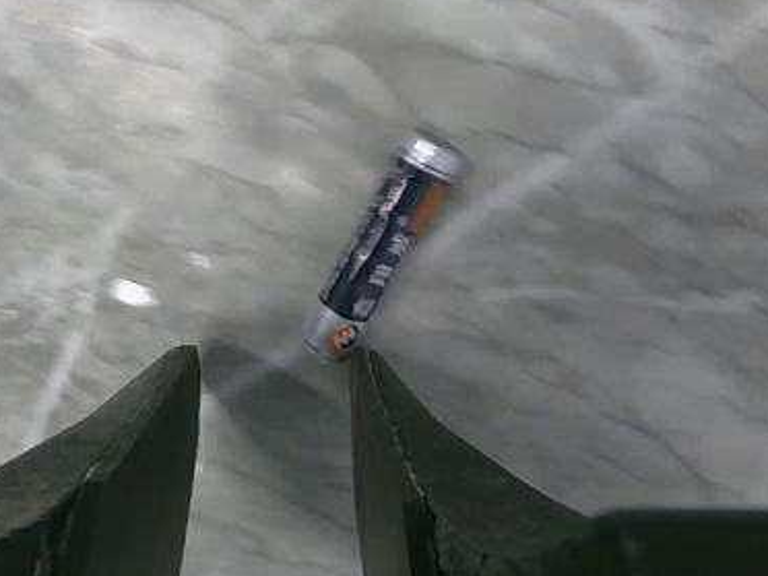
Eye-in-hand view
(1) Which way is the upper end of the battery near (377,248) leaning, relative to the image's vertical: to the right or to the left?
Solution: right
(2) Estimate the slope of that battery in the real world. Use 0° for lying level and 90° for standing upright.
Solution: 1 deg
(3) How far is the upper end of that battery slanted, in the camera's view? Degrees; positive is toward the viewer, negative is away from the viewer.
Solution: 17
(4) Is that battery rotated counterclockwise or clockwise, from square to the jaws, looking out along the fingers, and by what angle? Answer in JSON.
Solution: {"direction": "CW", "degrees": 31}
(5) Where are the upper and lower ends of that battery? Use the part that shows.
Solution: (443,141) and (313,353)
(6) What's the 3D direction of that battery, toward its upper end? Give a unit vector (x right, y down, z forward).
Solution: (0.50, -0.80, -0.32)
